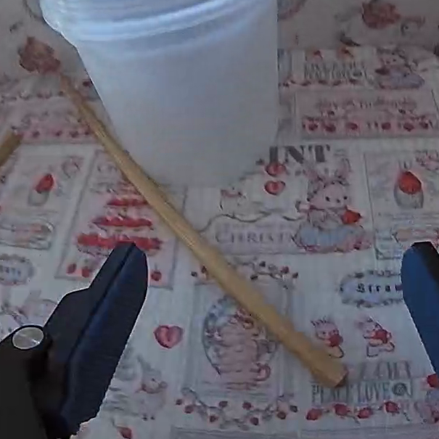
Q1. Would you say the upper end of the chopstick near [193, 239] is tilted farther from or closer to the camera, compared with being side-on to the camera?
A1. Farther

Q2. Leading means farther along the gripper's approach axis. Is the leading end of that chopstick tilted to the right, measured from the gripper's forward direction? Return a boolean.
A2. False

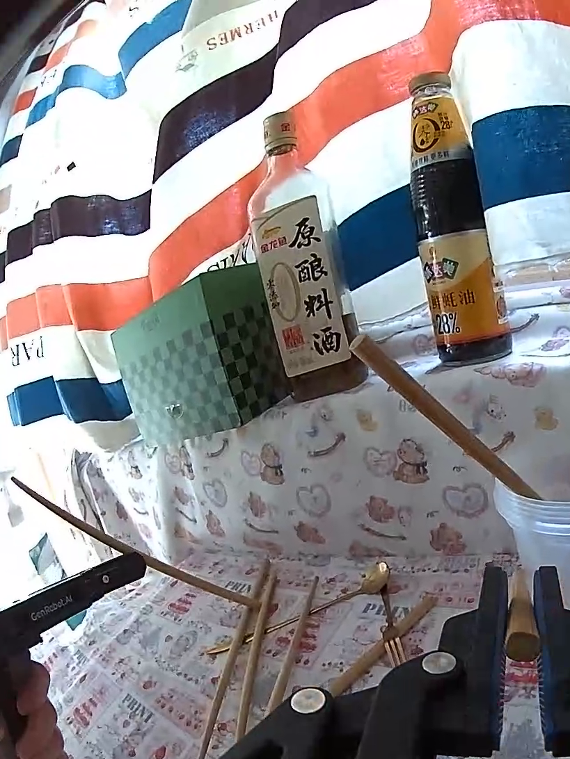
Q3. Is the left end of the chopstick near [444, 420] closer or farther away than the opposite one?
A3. Closer

